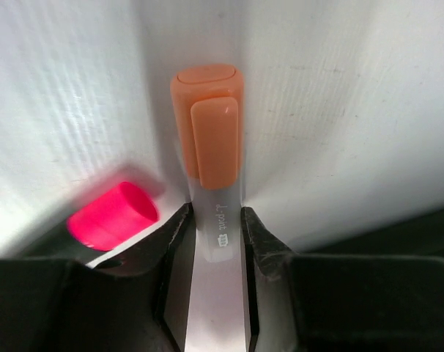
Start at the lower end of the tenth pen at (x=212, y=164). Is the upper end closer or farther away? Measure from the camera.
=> closer
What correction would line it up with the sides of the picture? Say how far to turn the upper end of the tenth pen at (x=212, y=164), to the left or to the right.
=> turn it 6° right
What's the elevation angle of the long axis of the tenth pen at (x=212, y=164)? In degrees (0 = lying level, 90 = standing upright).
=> 3°
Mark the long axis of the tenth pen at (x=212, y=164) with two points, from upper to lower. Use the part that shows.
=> (x=202, y=65) and (x=221, y=261)
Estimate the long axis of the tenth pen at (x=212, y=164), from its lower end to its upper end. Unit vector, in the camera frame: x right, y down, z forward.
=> (-0.05, -0.69, -0.72)
